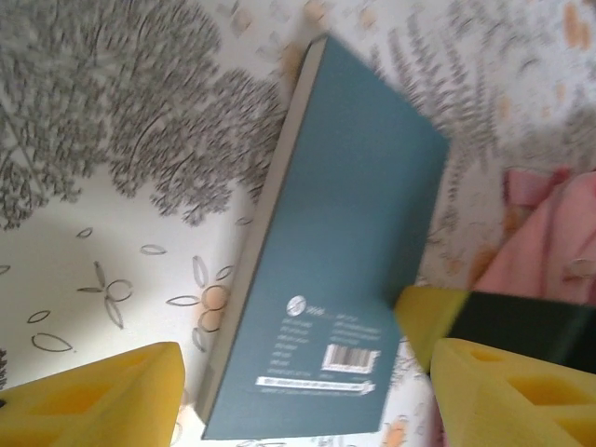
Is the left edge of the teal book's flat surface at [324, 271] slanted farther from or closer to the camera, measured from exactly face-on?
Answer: Closer to the camera.
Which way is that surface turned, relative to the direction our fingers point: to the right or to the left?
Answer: To the right.
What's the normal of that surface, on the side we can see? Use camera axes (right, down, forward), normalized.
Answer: (0.59, 0.05, -0.81)
